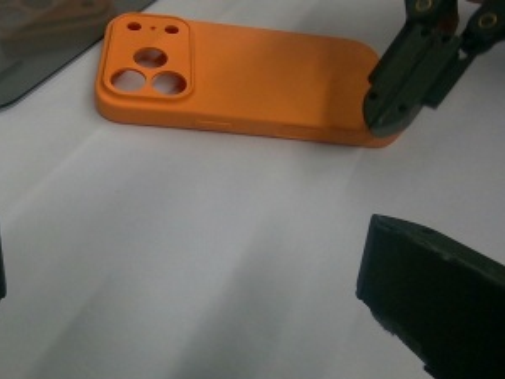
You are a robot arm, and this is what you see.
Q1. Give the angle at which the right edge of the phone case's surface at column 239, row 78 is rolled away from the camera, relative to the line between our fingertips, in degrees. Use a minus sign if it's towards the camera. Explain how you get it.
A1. Normal (right, down, forward): x=0.32, y=-0.53, z=-0.79
Line between the fingertips: x=0.96, y=0.00, z=0.27
Result: 5

